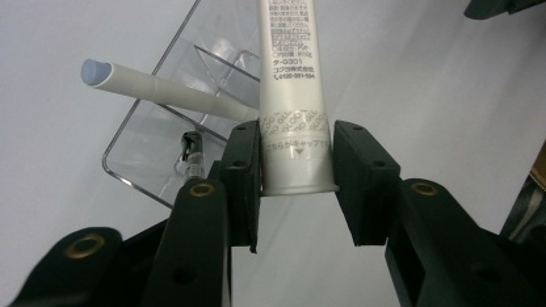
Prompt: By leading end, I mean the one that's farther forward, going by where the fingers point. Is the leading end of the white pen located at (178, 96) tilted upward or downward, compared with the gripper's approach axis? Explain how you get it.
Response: Ends: right (258, 116); left (81, 70)
Axis, left to right (right, down, forward): x=0.45, y=0.01, z=0.89
Fingers: x=0.02, y=-0.29, z=0.96
Result: Down

